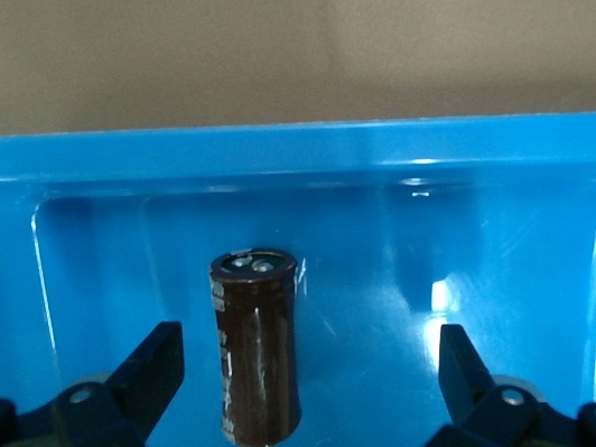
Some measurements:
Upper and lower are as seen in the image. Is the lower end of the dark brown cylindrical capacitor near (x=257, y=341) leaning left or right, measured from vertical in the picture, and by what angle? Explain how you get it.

Ends: lower (x=264, y=445); upper (x=251, y=249)
Result: right by 4°

